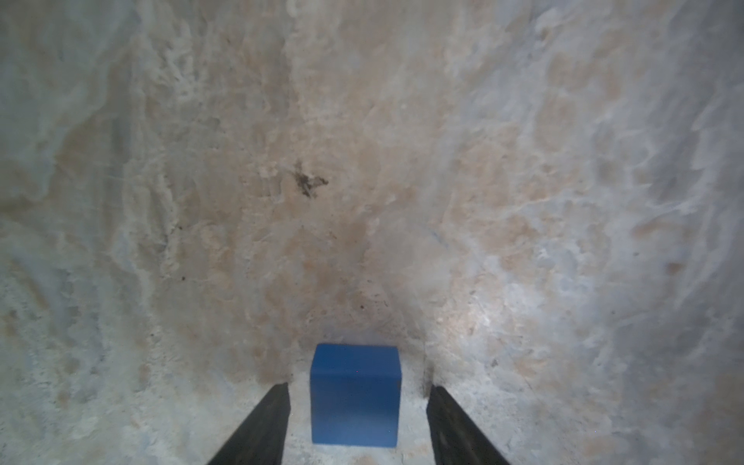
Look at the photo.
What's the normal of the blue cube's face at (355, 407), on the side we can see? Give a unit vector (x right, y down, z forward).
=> [0.03, 0.17, -0.99]
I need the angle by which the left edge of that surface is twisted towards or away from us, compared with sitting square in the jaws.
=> 2° away
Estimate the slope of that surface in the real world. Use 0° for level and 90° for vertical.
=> 4°
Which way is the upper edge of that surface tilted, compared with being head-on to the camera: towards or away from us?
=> towards
